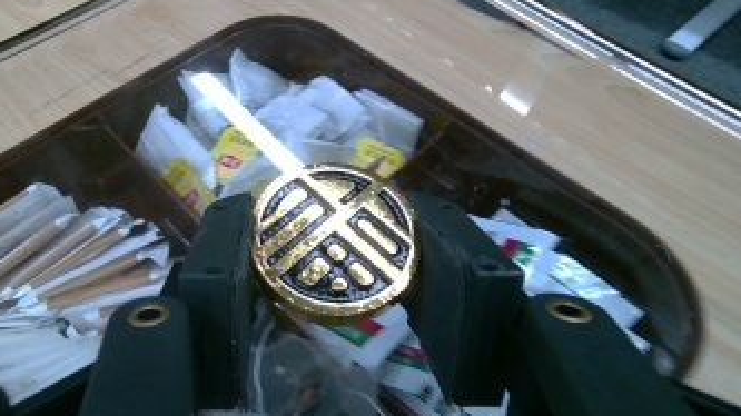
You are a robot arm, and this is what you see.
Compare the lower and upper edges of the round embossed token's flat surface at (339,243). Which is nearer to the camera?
Lower

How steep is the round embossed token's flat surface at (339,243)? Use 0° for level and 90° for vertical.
4°

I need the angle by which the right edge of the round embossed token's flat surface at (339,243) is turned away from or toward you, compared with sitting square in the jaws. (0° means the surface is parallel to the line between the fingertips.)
Toward by 4°

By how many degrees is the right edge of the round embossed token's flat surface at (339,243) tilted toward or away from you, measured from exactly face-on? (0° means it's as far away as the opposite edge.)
Away by 2°

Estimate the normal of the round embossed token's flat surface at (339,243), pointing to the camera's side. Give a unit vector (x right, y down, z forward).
[0.08, -0.51, -0.86]

